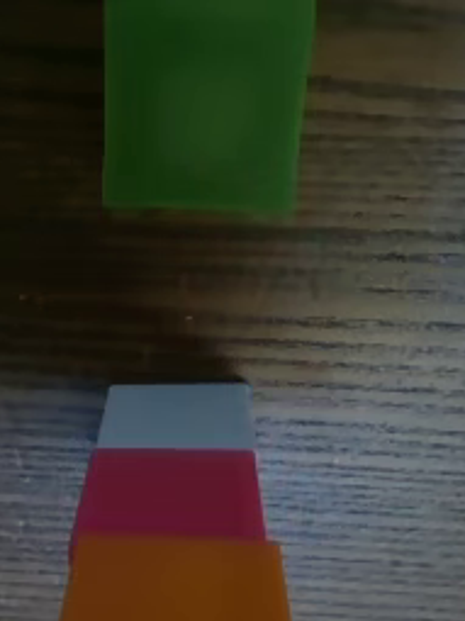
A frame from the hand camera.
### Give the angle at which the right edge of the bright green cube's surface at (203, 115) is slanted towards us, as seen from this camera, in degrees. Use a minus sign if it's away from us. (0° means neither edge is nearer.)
-3

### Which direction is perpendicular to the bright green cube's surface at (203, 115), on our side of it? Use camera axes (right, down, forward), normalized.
(0.08, 0.28, -0.96)

